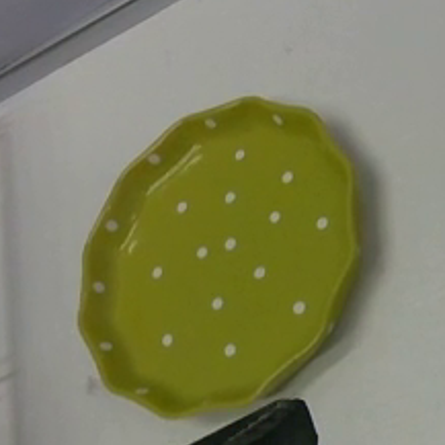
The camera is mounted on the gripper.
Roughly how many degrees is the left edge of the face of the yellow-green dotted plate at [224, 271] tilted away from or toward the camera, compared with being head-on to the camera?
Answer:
Away from the camera by 41°.
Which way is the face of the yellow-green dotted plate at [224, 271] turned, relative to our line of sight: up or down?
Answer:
Up.
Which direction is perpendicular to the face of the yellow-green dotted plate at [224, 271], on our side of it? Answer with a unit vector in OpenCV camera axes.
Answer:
(-0.62, -0.35, -0.70)
